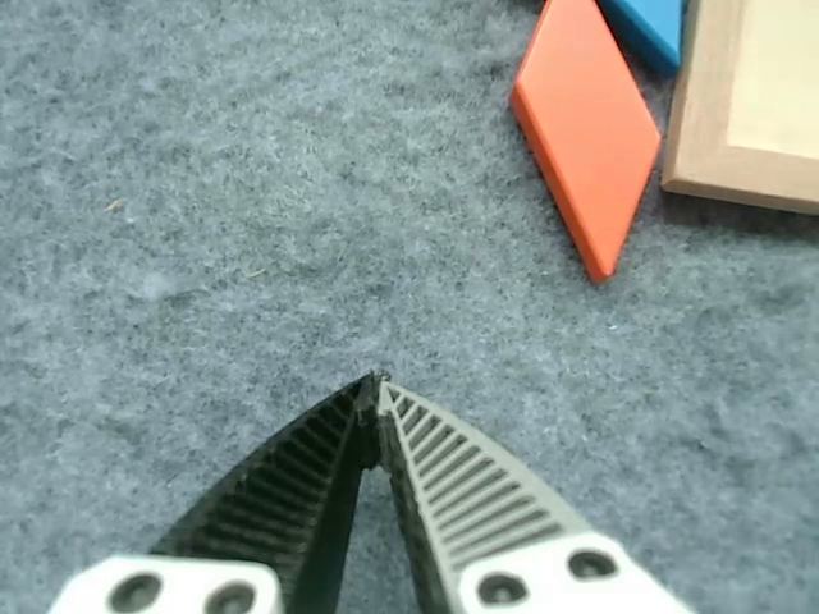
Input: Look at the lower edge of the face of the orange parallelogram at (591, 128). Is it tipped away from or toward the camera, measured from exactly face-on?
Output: Toward
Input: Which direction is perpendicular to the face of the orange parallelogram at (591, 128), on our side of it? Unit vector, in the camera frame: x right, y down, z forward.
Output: (-0.07, -0.08, -0.99)
